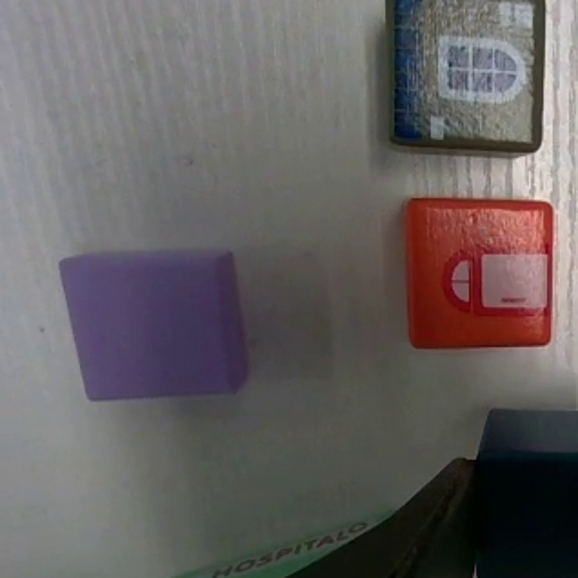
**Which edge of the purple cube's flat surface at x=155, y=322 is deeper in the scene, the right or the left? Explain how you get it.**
Normal (right, down, forward): (-0.16, 0.12, -0.98)
Result: left

